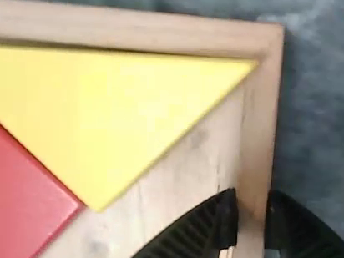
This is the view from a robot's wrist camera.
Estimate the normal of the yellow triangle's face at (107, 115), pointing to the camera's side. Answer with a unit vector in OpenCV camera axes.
[-0.26, 0.24, -0.93]
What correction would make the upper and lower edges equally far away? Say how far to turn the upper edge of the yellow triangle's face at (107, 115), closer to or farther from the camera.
Turn it farther from the camera by 14°.
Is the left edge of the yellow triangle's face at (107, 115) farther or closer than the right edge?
Farther.
